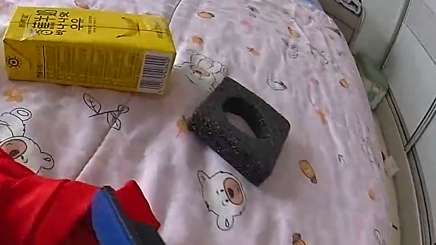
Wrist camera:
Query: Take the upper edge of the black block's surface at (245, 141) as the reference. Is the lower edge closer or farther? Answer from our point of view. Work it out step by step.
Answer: Normal (right, down, forward): (0.43, -0.66, -0.62)
Result: Closer.
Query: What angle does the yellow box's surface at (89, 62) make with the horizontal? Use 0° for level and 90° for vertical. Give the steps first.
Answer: Normal (right, down, forward): (0.22, 0.69, -0.69)
Up: (0.39, -0.69, -0.61)
Result: 89 degrees.
